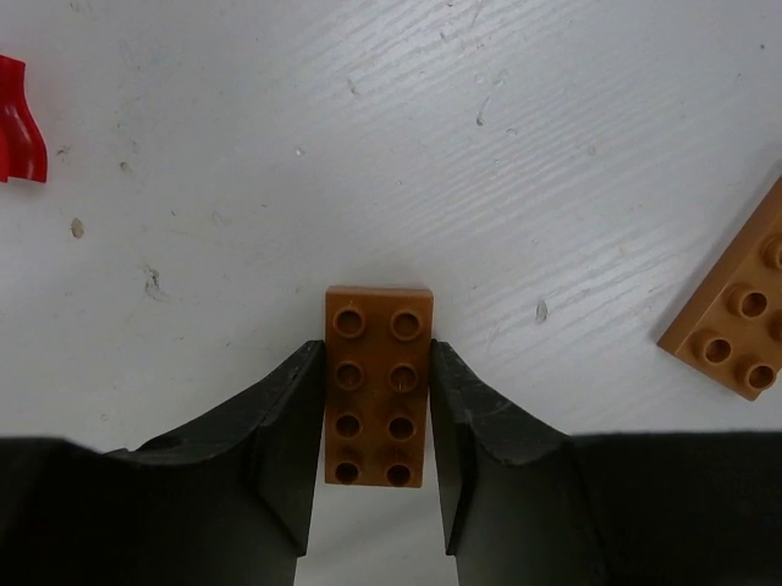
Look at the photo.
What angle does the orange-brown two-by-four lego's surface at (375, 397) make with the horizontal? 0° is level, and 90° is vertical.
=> 0 degrees
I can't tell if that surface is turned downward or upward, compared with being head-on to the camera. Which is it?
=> down
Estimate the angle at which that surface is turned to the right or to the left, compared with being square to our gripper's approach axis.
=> 0 degrees
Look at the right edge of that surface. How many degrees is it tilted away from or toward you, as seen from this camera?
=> 2 degrees toward
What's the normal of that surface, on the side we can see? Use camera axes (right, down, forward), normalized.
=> x=-0.01, y=0.22, z=-0.98
